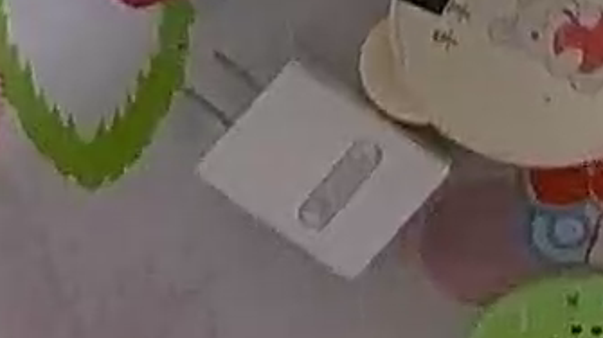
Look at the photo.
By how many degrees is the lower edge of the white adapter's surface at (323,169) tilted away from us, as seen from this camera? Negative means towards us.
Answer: 9
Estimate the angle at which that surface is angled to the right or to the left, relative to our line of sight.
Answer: 8 degrees left.
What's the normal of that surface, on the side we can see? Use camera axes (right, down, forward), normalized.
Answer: [-0.15, 0.16, -0.98]
